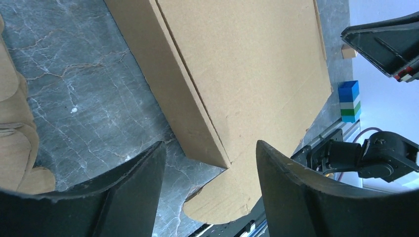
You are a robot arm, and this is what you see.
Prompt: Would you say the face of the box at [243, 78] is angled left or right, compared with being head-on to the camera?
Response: Right

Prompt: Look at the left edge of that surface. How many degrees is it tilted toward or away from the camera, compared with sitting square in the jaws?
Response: Toward by 42 degrees

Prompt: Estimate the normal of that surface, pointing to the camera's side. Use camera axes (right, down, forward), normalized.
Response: [0.66, 0.01, -0.75]

